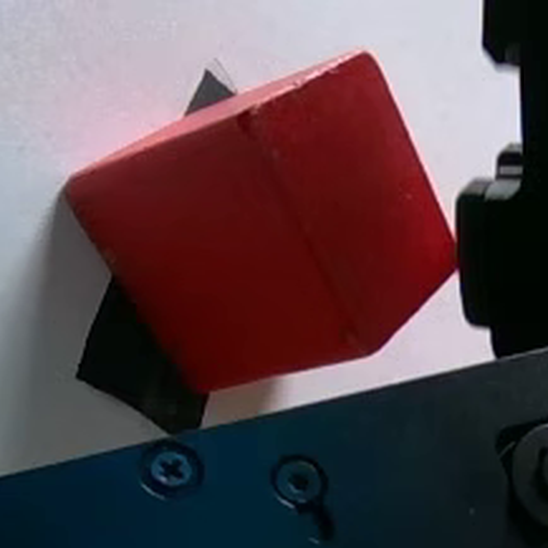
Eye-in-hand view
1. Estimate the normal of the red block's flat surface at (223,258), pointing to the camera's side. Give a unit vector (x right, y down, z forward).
x=-0.55, y=0.46, z=-0.70
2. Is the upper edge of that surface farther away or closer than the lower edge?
Closer.
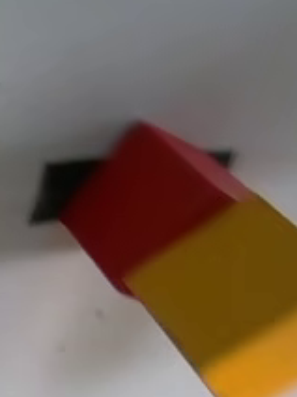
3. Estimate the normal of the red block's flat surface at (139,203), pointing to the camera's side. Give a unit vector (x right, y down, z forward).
x=-0.61, y=-0.38, z=-0.70
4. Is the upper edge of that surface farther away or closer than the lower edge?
Farther away.
